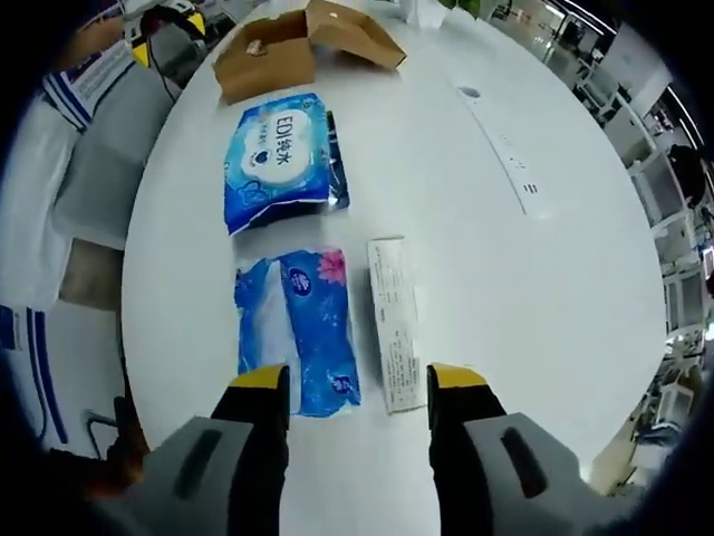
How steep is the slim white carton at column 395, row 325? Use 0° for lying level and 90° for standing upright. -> 0°
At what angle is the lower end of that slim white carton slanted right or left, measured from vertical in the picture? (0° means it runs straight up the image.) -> Right by 6°
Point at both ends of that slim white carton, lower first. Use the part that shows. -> column 402, row 412 and column 385, row 237
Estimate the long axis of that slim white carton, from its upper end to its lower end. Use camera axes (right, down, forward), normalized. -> (0.09, 0.97, -0.23)
